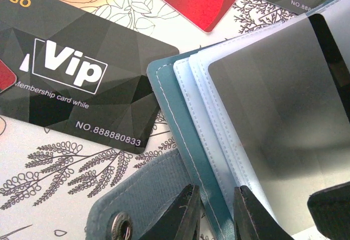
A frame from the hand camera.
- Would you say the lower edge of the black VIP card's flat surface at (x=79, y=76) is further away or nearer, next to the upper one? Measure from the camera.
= nearer
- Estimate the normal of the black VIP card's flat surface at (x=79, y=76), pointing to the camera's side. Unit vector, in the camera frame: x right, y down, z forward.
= [0.09, -0.12, -0.99]
